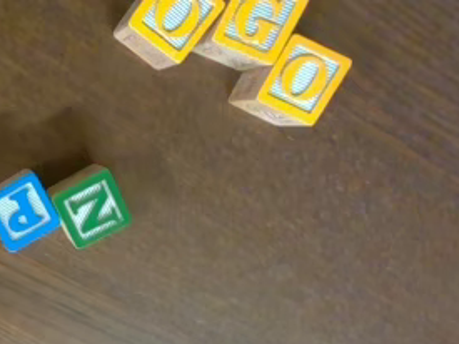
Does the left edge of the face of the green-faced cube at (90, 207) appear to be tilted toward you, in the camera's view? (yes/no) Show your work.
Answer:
Normal (right, down, forward): [0.39, 0.10, -0.92]
Result: yes
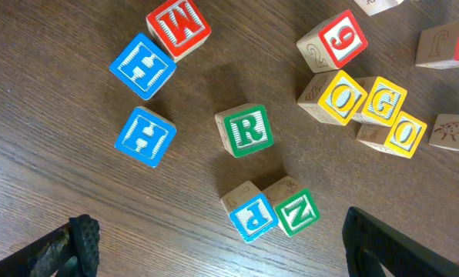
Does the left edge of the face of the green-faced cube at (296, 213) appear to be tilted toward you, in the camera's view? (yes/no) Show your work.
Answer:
Normal (right, down, forward): [0.24, 0.15, -0.96]
Result: yes
